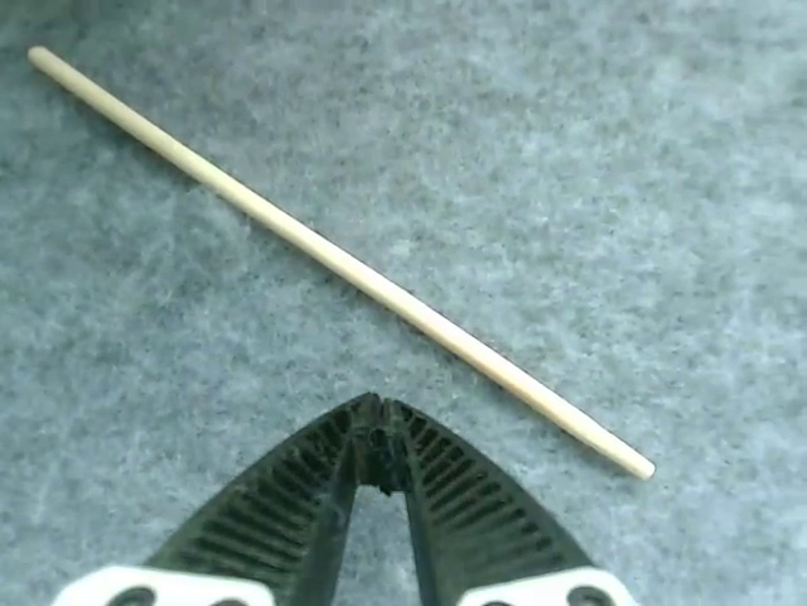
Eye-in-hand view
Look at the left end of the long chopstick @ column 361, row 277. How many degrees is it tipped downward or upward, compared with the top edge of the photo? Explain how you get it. Ends: left column 28, row 53; right column 653, row 473
Result: 34° up.
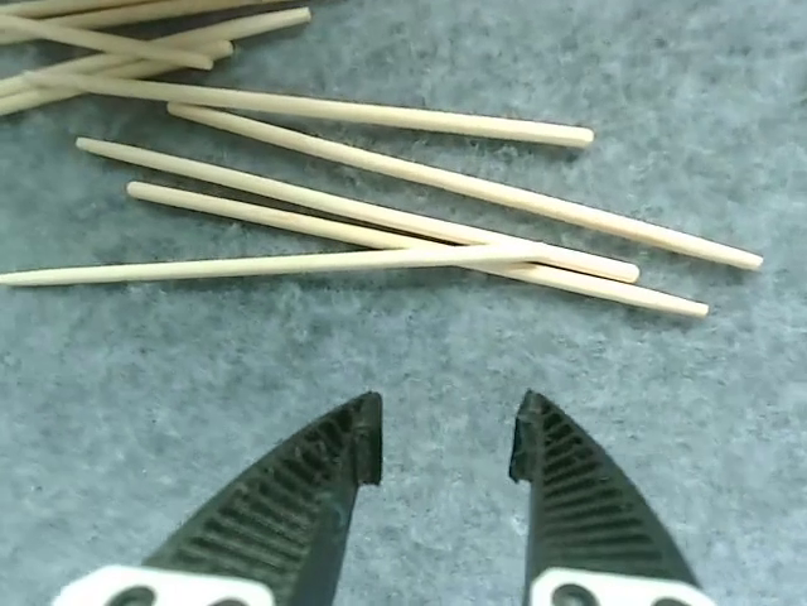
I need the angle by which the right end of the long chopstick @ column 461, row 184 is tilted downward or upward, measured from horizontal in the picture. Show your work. Ends: right column 761, row 263; left column 169, row 106
Result: 15° down.
